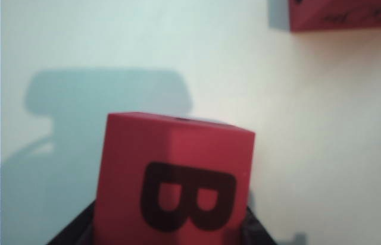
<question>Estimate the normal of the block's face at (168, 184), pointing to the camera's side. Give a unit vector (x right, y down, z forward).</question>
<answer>[-0.03, 0.05, -1.00]</answer>
